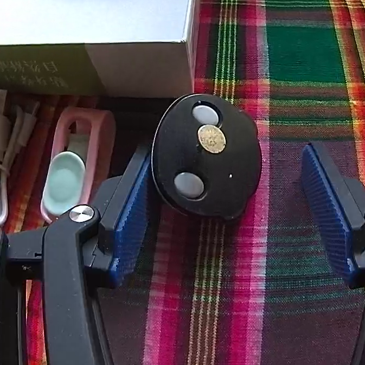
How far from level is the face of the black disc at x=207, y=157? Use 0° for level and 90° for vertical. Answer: 20°
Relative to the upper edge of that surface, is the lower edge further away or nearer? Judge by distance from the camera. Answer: nearer
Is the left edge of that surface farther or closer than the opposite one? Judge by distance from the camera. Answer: closer
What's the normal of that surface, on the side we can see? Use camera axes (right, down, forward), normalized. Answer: [0.19, -0.13, -0.97]
